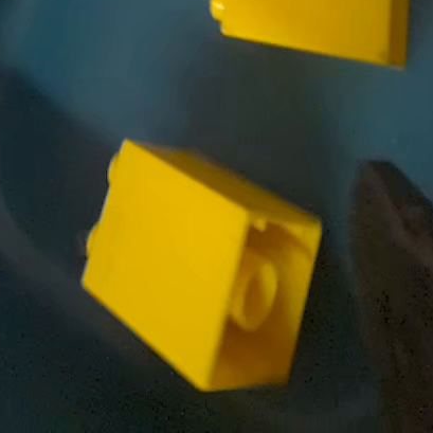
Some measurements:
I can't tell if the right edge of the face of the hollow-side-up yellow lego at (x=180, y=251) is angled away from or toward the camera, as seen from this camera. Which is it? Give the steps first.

Normal (right, down, forward): (-0.44, 0.01, -0.90)
Result: toward

